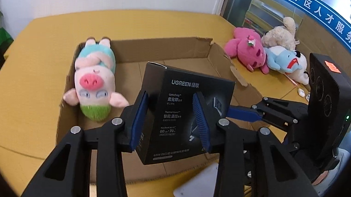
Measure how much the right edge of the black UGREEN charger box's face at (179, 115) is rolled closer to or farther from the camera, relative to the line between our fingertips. 27° farther from the camera
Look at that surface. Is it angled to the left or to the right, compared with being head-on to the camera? to the right
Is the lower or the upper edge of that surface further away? the lower edge
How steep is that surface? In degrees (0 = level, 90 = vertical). 55°
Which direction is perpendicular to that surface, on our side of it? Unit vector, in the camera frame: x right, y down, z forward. [0.50, 0.29, -0.81]
